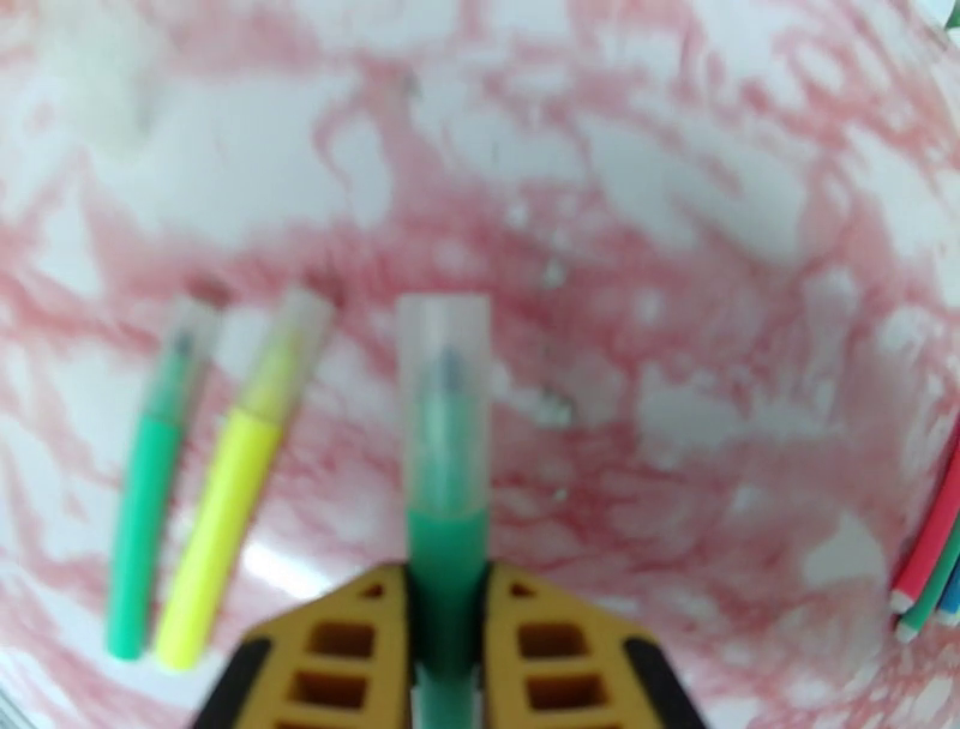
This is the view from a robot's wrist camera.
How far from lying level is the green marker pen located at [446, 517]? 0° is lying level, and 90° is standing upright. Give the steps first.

Ends: upper [443, 295]; lower [449, 728]
Axis, lower to upper (right, down, forward): [-0.01, -1.00, -0.03]
Up: [0.04, -0.05, -1.00]
Result: 5 deg

